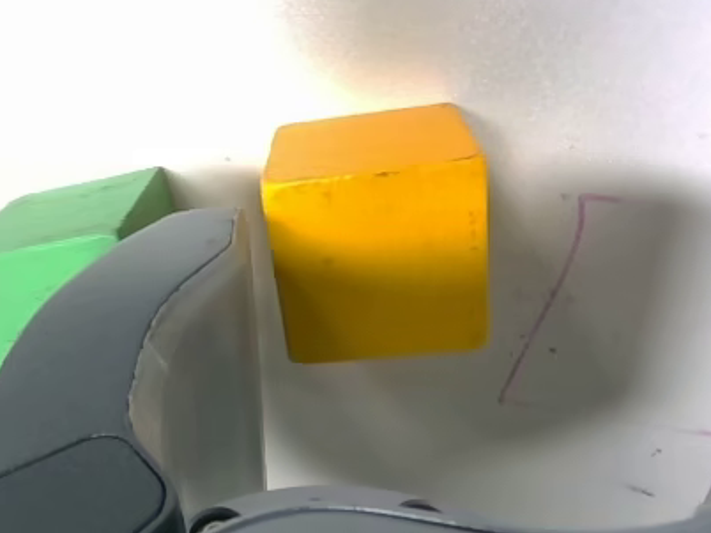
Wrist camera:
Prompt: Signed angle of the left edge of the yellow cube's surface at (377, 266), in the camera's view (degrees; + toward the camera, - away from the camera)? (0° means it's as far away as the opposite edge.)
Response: 4

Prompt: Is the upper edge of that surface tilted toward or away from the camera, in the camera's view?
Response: toward

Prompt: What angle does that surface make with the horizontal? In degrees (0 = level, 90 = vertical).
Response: 1°

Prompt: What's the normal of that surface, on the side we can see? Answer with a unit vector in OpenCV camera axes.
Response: [0.03, 0.44, -0.90]

